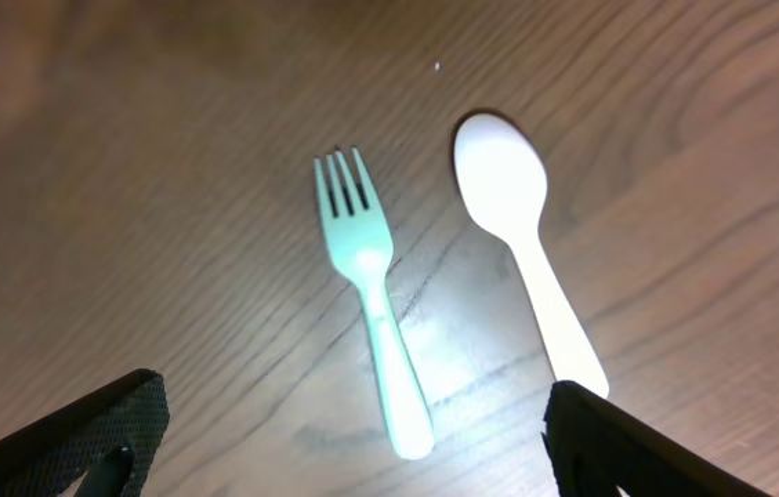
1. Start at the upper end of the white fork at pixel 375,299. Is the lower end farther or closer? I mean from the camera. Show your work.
Ends: lower 418,458; upper 334,151
Axis, upper to lower (right, down, forward): x=0.21, y=0.87, z=0.44
Result: farther
